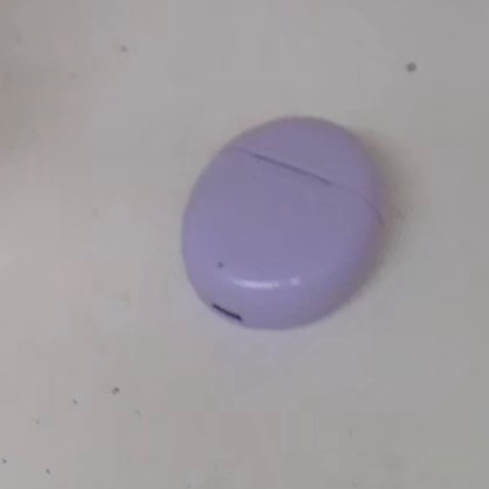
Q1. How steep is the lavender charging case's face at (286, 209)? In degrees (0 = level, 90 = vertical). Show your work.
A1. Normal (right, down, forward): [-0.06, -0.58, -0.81]
Up: [-0.10, -0.60, -0.79]
Result: 2 degrees

